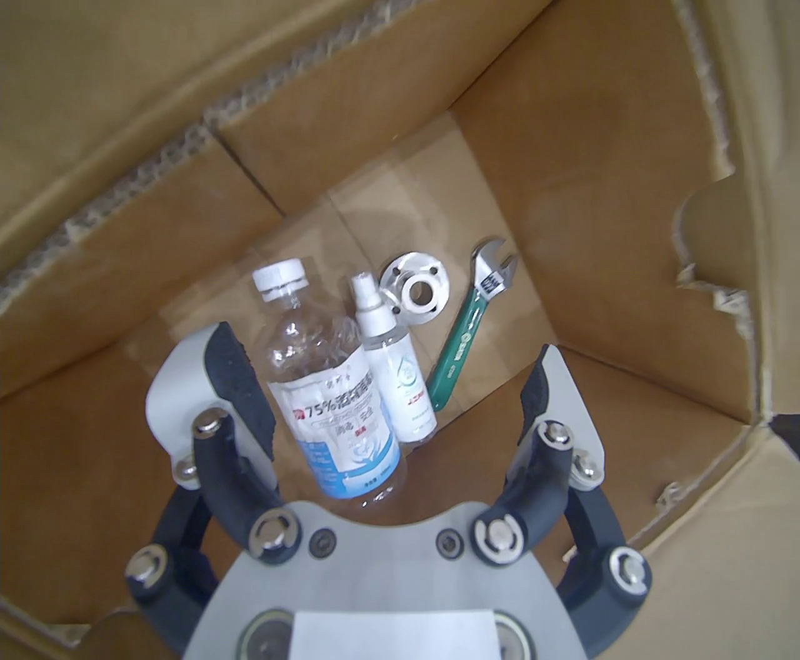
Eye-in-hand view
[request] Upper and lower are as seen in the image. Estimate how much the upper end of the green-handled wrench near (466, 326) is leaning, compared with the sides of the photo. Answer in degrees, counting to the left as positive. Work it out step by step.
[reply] Ends: upper (505, 240); lower (429, 407)
Result: -25
